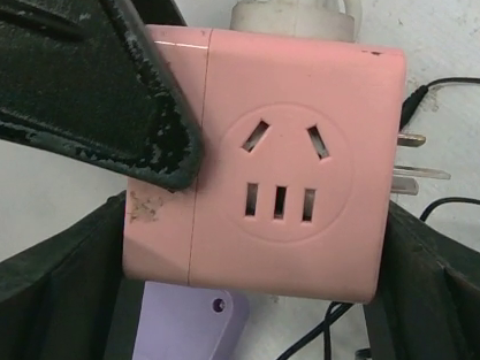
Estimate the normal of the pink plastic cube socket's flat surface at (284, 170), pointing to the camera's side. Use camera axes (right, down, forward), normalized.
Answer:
(-0.06, 0.09, -0.99)
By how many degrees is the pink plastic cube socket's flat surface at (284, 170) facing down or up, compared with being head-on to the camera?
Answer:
4 degrees down
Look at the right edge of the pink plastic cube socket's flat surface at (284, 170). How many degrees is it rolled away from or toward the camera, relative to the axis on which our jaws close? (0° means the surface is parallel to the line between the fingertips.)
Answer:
2 degrees toward
